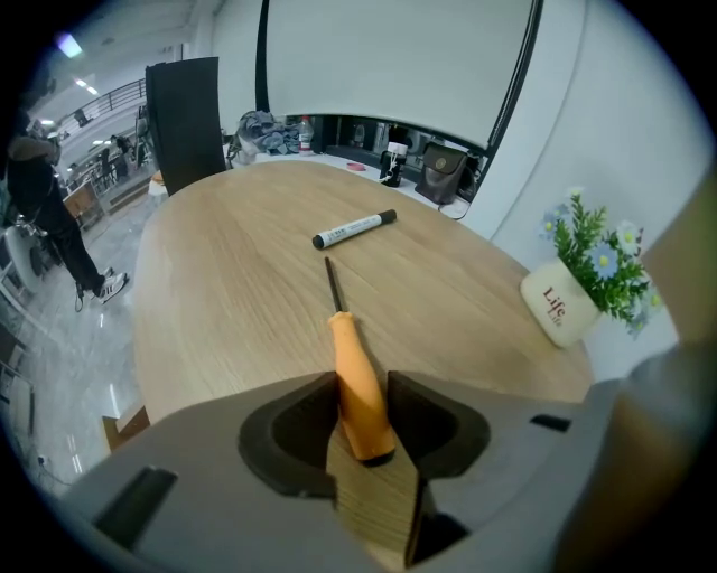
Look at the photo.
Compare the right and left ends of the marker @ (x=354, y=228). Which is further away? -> The right end
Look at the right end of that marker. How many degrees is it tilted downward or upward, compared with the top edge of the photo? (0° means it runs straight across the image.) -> Upward by 20°
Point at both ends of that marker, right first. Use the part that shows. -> (x=396, y=213) and (x=313, y=244)
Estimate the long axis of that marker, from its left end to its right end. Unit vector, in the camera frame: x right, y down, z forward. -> (0.71, -0.47, 0.52)
